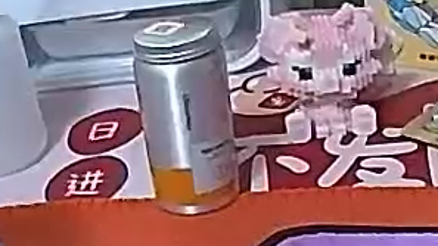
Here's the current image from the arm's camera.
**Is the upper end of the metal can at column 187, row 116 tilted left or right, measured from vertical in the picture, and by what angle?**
Left by 9 degrees.

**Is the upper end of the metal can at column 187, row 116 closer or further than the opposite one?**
Closer.

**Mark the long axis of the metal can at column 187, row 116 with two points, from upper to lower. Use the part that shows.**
column 172, row 20 and column 203, row 213

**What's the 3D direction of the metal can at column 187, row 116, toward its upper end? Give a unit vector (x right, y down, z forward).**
x=-0.13, y=-0.91, z=-0.39

